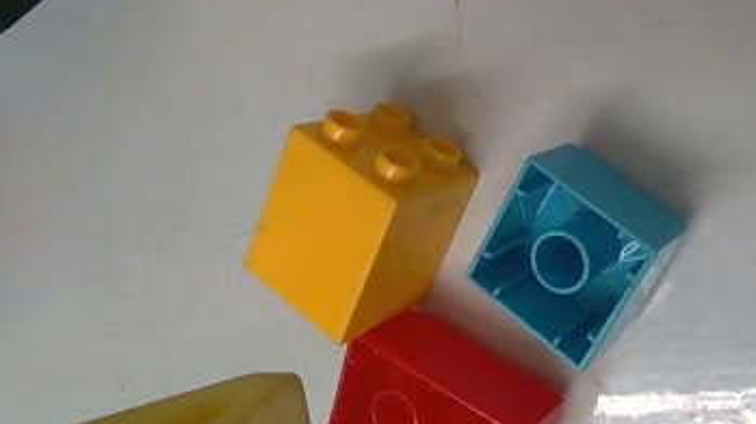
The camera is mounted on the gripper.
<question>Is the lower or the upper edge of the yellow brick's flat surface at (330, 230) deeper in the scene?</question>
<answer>Lower.</answer>
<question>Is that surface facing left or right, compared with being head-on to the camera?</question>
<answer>Left.</answer>
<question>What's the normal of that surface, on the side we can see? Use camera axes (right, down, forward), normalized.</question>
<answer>x=-0.63, y=0.21, z=-0.75</answer>
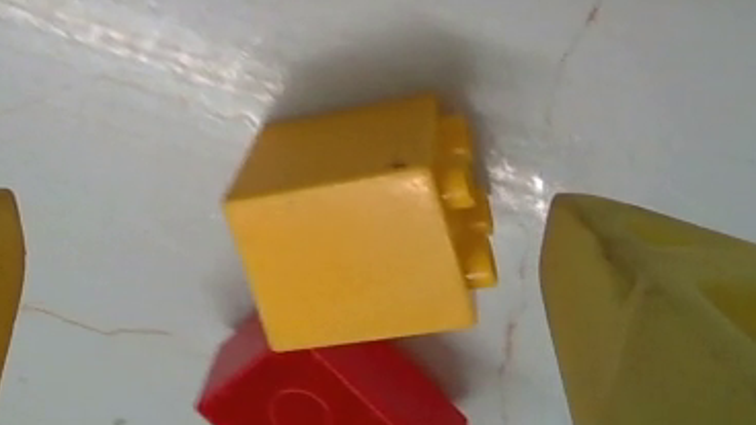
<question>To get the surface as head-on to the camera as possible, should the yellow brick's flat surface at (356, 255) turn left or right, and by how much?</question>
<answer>Turn it right by 10 degrees.</answer>
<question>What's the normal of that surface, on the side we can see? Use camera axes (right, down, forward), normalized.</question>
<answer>x=-0.12, y=0.52, z=-0.84</answer>
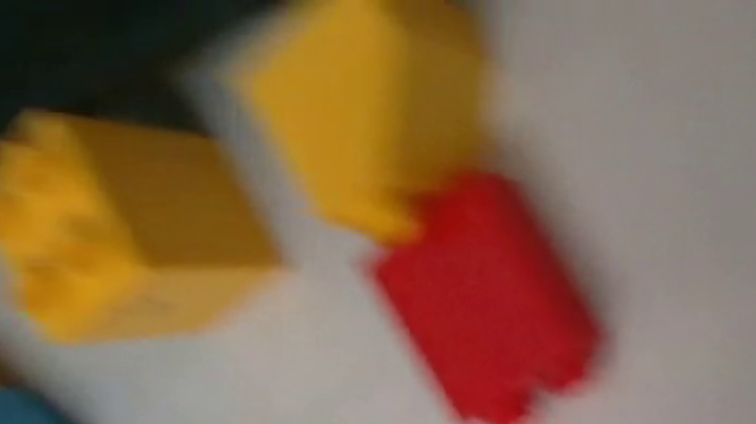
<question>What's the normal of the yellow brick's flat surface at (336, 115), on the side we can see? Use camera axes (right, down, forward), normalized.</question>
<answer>x=-0.61, y=0.01, z=-0.80</answer>
